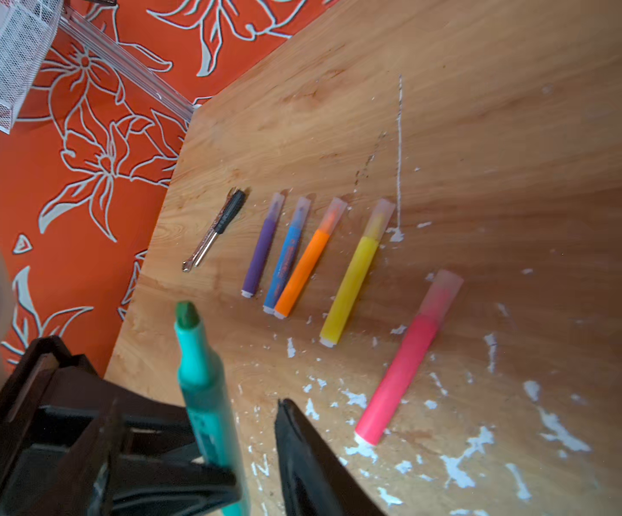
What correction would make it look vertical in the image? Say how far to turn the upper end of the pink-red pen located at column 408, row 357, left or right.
turn it left by 28°
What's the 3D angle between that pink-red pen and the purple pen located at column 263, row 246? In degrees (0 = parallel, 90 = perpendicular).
12°
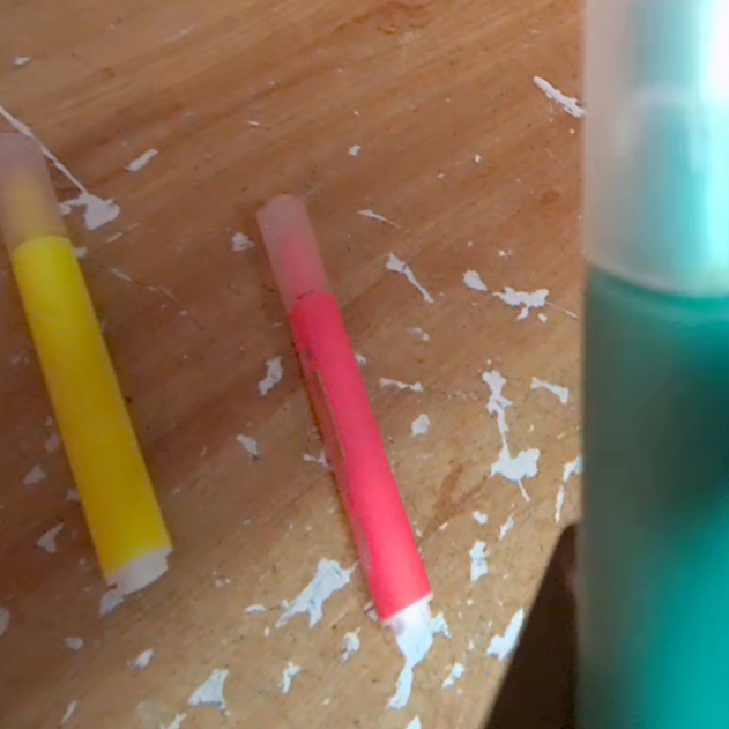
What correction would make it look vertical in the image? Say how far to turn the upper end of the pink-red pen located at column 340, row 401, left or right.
turn it right by 18°
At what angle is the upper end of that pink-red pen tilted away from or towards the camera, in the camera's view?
away from the camera by 12°
